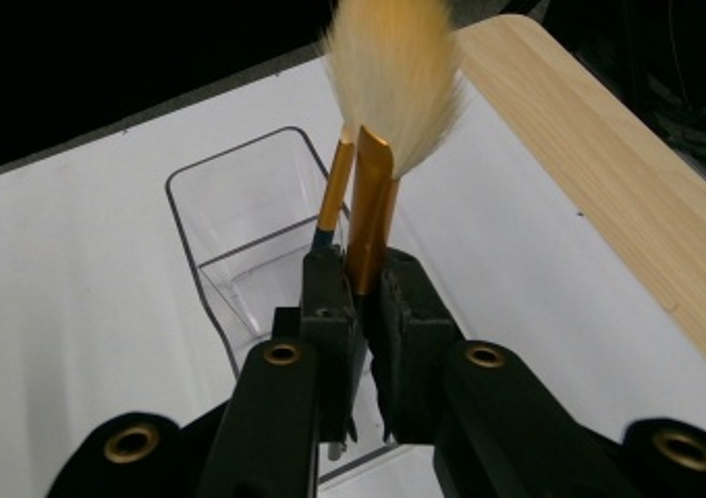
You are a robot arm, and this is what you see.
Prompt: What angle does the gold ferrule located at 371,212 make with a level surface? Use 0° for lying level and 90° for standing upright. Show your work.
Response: Ends: upper 381,128; lower 362,294
Axis, lower to upper (right, down, forward): (0.08, -0.86, -0.50)
Up: (-0.02, -0.46, -0.89)
Result: 57°

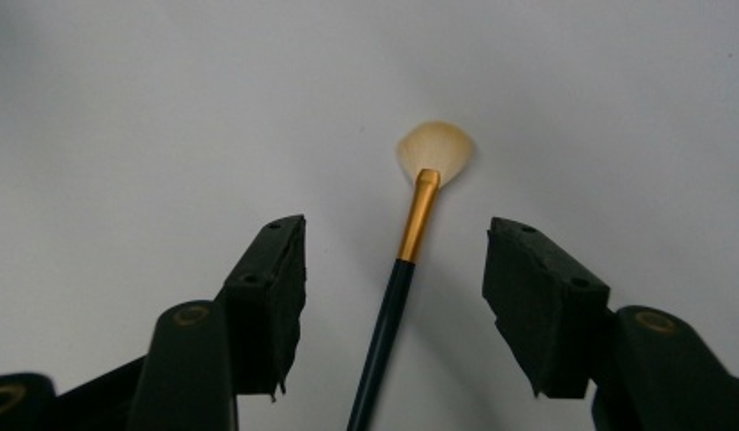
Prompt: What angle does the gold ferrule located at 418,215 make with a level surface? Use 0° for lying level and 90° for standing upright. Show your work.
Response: Ends: upper 431,169; lower 406,260
Axis, lower to upper (right, down, forward): (0.28, -0.95, 0.16)
Up: (-0.10, -0.20, -0.97)
Result: 1°

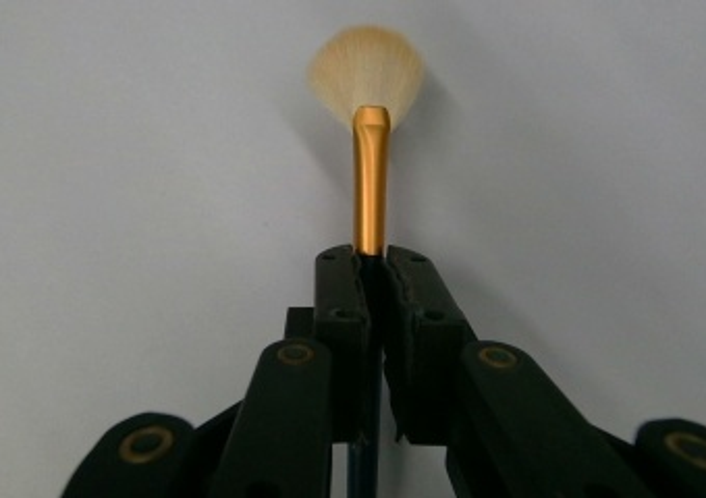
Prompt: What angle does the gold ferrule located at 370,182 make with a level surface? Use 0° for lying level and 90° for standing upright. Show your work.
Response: Ends: upper 371,106; lower 369,254
Axis, lower to upper (right, down, forward): (0.01, -1.00, -0.04)
Up: (-0.01, -0.13, -0.99)
Result: 10°

